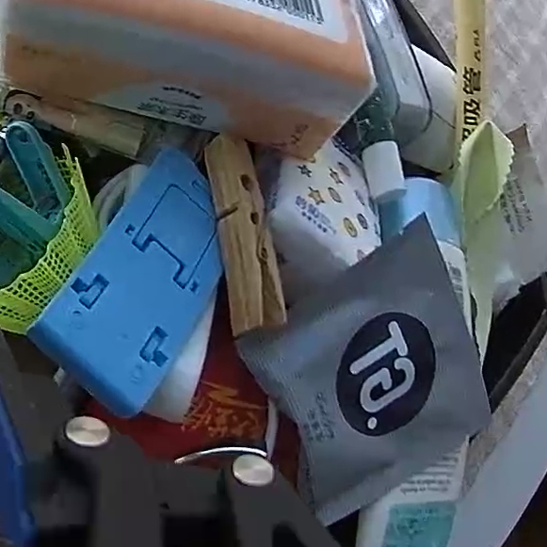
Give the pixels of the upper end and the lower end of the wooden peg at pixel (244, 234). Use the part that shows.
(224, 134) and (258, 334)

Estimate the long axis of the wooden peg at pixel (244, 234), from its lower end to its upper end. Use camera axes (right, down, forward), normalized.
x=-0.18, y=-0.96, z=0.21

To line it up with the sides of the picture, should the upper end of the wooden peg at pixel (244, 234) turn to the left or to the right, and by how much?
Turn it right by 10°

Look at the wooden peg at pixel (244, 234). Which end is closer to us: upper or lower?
Lower

